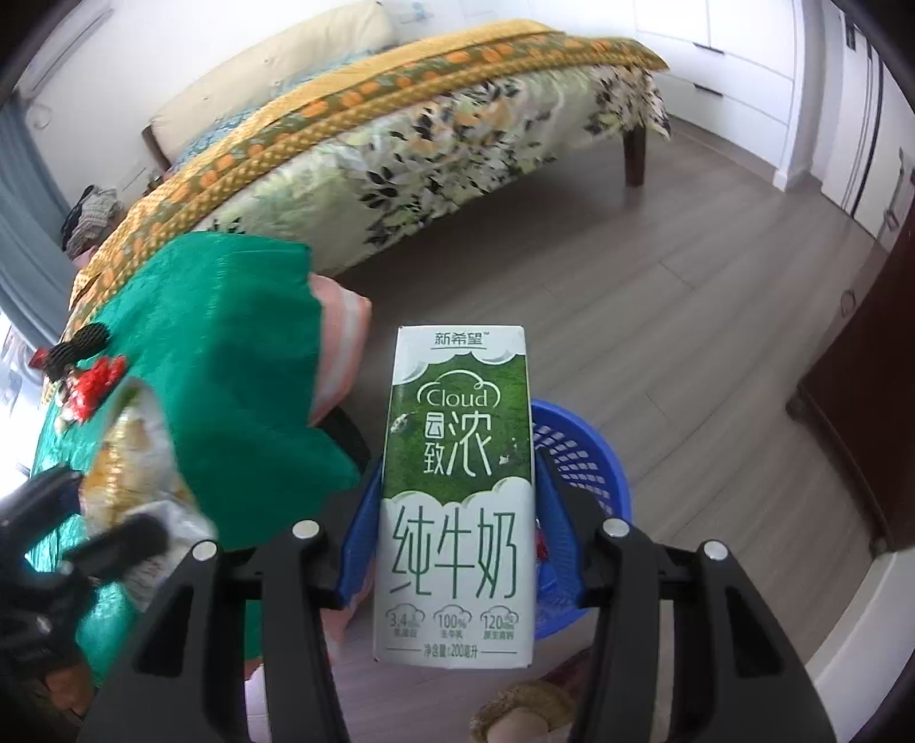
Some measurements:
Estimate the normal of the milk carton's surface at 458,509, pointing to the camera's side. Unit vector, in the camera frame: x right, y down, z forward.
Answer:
[-0.03, -0.50, -0.86]
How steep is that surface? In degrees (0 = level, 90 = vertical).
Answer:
11°
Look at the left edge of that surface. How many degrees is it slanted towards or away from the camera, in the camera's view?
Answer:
2° away
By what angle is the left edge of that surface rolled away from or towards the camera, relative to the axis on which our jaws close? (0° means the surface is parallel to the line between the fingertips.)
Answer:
2° away
